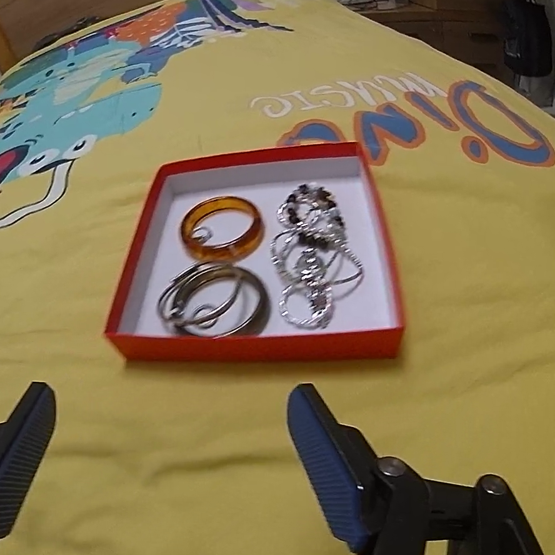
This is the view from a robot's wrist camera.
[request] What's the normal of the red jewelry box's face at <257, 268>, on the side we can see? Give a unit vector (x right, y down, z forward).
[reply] [-0.12, -0.63, -0.77]
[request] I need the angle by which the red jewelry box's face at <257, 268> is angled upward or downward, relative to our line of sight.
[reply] 41° upward.
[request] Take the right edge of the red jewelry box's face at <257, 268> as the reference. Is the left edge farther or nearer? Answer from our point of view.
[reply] Farther.
